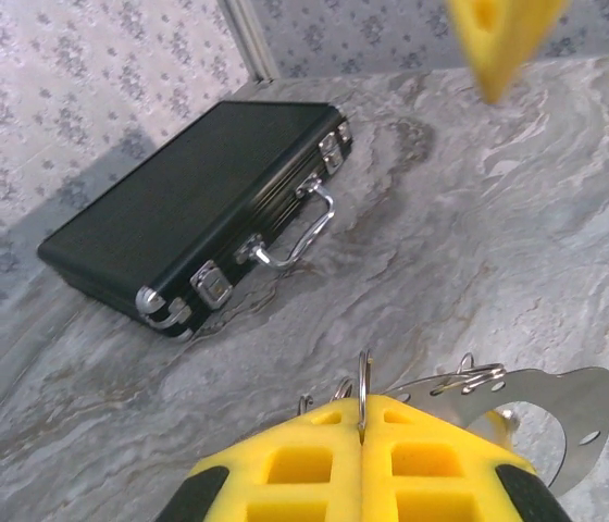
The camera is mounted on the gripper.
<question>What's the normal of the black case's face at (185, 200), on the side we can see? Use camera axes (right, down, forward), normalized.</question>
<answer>x=-0.32, y=-0.67, z=-0.67</answer>
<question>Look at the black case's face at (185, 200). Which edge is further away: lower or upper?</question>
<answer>the upper edge</answer>
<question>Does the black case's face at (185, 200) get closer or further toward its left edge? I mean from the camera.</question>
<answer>further</answer>
